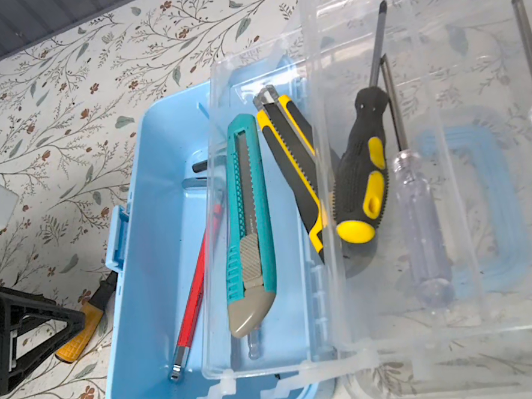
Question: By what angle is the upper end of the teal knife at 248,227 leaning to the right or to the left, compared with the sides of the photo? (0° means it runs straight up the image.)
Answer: 3° to the left

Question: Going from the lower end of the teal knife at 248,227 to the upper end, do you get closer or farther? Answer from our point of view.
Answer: farther

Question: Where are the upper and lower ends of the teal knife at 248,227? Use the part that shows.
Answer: 242,114 and 254,337

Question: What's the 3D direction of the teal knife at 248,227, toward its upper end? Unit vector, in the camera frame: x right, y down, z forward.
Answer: [-0.07, -0.81, 0.58]

